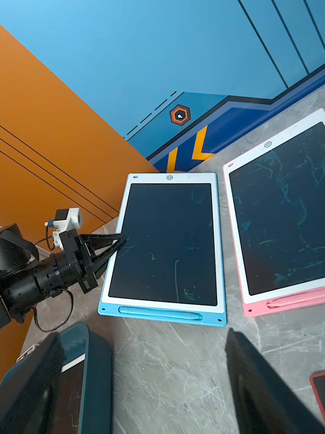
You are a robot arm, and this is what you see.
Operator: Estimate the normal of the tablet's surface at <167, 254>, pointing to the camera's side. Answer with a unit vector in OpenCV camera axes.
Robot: (-0.08, -0.57, -0.82)
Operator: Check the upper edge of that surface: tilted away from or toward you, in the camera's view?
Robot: away from me
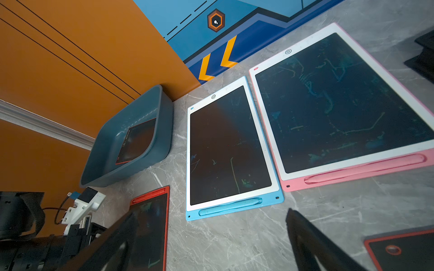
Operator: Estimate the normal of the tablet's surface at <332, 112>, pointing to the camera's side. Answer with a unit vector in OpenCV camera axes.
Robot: (-0.51, -0.44, -0.74)
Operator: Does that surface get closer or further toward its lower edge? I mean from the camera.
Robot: closer
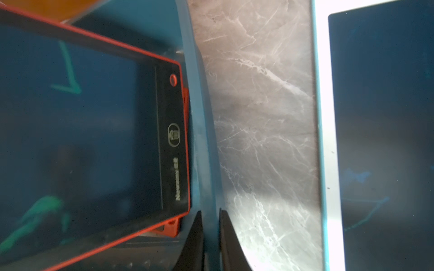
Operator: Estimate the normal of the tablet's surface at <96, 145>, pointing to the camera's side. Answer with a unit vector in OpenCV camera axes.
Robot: (0.70, -0.09, -0.71)
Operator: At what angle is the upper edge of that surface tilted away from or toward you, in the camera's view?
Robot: away from me by 2 degrees
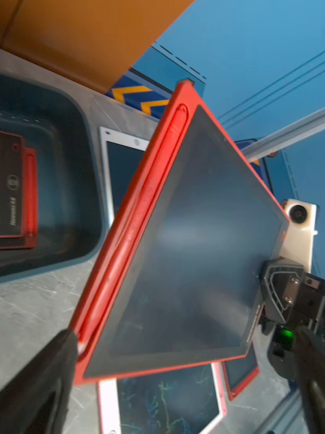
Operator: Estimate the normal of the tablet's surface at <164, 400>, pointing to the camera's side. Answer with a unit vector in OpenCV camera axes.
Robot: (0.67, -0.24, -0.70)
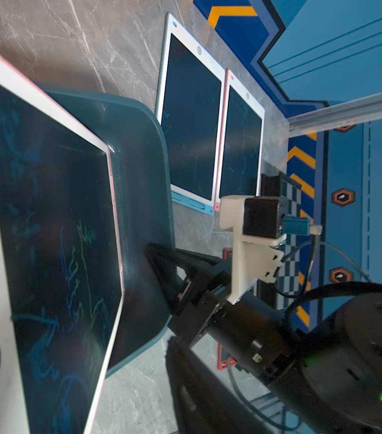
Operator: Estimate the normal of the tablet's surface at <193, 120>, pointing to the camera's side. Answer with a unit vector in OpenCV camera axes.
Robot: (0.85, 0.00, -0.53)
